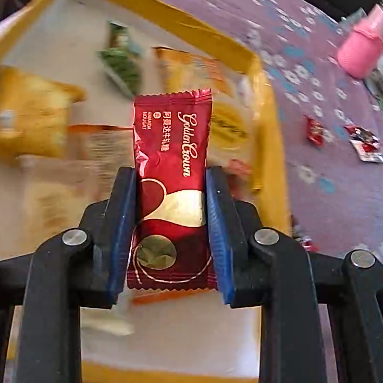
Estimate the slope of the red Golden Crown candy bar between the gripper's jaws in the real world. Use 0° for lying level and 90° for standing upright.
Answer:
11°.
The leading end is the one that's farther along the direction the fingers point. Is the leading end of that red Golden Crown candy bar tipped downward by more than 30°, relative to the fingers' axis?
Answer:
No.
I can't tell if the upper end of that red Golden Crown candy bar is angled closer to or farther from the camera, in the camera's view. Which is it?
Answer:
Farther.
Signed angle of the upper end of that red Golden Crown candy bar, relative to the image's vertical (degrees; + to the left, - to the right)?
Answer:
1
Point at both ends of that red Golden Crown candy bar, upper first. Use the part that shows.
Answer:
[169, 88] and [174, 292]
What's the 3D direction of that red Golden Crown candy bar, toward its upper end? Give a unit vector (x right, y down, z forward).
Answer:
(-0.05, -0.97, 0.25)
